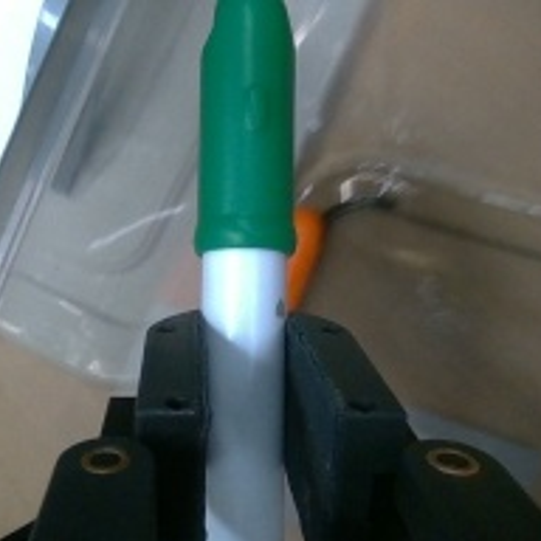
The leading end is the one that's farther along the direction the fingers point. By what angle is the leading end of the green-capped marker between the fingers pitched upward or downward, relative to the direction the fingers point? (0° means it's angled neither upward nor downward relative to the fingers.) up by 71 degrees
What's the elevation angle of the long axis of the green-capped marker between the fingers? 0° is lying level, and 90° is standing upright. 6 degrees
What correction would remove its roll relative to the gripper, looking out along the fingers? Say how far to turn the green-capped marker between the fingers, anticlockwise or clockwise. turn it anticlockwise by 2 degrees
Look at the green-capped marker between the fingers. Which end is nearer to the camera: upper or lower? lower
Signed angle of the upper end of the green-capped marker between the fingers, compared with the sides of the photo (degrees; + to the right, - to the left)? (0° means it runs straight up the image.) 2
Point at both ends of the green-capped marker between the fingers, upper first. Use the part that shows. 252,1 and 243,253
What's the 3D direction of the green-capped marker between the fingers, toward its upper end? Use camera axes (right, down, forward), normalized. x=0.03, y=-0.99, z=0.13
